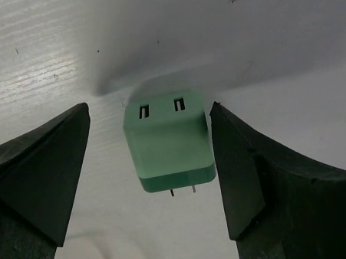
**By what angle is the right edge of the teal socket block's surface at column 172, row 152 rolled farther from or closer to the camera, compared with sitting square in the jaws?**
5 degrees farther from the camera

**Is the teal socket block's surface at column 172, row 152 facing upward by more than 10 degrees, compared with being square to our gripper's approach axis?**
Yes

